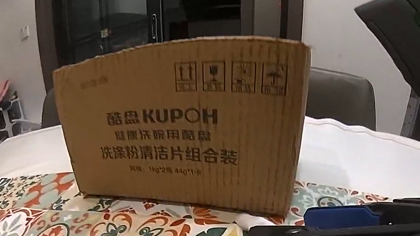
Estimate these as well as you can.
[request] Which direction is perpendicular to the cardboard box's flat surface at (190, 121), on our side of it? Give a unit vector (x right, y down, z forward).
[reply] x=-0.30, y=0.26, z=-0.92
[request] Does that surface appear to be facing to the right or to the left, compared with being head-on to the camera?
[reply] left
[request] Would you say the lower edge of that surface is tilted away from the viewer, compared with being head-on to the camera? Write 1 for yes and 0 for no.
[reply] 1
